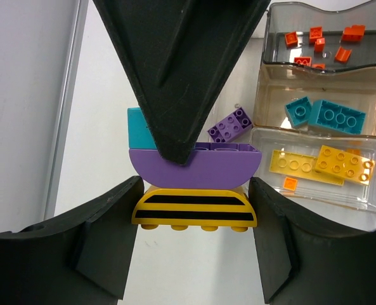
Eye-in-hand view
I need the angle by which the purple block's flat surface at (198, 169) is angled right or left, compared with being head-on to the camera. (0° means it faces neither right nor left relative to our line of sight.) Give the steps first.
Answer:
Normal (right, down, forward): [-0.06, 0.22, -0.97]
Result: 1° left
